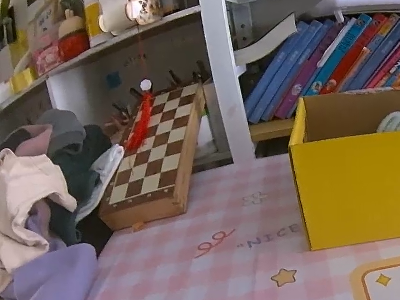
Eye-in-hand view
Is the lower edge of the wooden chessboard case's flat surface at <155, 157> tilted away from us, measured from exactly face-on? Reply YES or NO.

NO

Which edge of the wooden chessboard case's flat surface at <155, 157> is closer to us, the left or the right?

Right

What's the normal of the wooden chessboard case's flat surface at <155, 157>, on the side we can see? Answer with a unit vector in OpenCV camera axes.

x=-0.38, y=-0.68, z=-0.63

